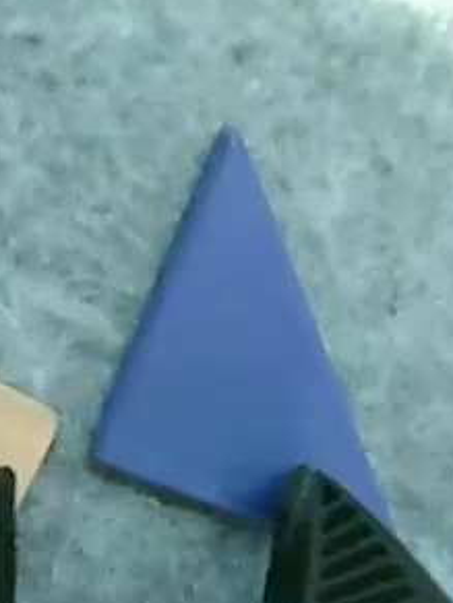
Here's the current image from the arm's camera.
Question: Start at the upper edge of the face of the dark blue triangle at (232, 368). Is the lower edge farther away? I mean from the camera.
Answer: Yes

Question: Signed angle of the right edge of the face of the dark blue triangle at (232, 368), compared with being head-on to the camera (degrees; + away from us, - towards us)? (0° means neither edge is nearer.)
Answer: 14

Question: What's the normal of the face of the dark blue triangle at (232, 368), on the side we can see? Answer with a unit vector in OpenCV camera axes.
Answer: x=0.23, y=0.11, z=-0.97

